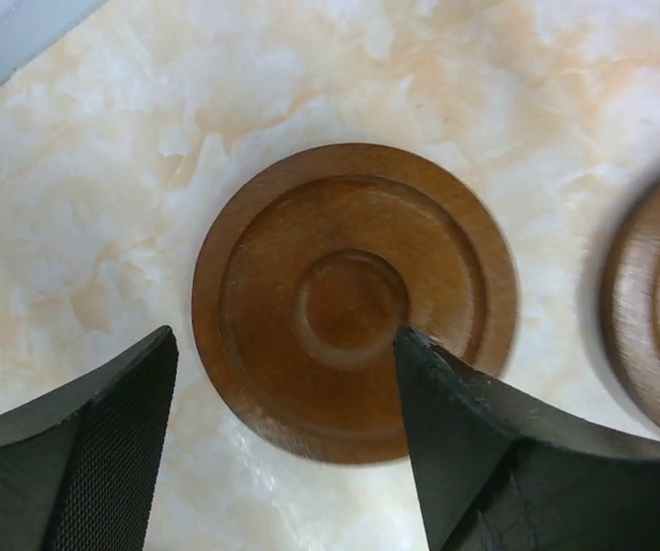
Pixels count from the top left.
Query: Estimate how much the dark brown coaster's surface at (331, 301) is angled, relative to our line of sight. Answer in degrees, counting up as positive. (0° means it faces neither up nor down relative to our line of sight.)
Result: -7
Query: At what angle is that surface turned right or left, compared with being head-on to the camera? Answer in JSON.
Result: {"direction": "none", "degrees": 0}
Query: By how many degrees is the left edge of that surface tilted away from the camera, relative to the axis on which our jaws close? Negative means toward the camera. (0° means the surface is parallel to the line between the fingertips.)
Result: 6
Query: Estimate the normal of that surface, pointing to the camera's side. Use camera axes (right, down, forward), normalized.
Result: [-0.01, 0.07, -1.00]
